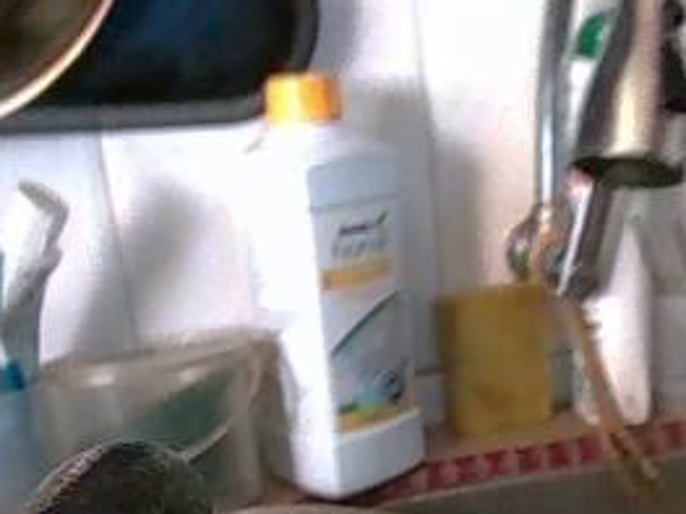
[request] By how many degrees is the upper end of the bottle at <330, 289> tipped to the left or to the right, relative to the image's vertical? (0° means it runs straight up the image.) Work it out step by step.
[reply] Ends: upper <306, 72>; lower <354, 495>
Result: 7 deg left.
